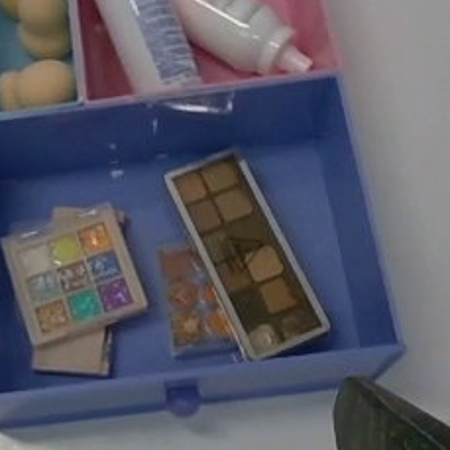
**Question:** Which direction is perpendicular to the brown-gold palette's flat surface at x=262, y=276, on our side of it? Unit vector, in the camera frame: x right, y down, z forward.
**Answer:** [0.06, -0.42, -0.91]

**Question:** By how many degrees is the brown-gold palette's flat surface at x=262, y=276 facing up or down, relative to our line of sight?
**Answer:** Up by 21 degrees

